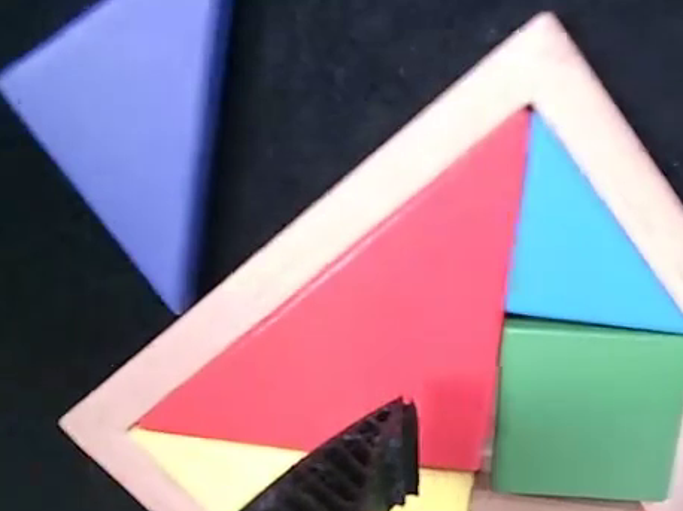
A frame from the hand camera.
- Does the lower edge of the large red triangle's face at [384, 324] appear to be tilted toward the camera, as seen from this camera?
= no
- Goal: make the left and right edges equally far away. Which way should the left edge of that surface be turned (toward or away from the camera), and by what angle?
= turn it 7 deg toward the camera
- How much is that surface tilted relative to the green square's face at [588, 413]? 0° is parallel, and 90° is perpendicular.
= 1 deg
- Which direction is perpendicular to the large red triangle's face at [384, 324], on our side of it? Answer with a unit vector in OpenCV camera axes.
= [-0.18, 0.24, -0.95]
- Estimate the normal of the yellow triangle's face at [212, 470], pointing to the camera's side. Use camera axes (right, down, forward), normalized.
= [-0.16, 0.25, -0.95]
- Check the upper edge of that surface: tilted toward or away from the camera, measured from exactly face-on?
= toward the camera
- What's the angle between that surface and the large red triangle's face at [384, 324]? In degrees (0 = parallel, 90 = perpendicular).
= 1 deg
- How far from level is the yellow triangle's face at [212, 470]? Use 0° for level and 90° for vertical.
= 1 deg
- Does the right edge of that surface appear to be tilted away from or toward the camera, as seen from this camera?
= toward the camera
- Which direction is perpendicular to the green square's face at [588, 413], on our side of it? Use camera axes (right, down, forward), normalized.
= [-0.19, 0.22, -0.96]
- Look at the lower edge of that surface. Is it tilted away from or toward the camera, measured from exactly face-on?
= away from the camera
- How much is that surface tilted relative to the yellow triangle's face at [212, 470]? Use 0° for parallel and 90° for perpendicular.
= 2 deg
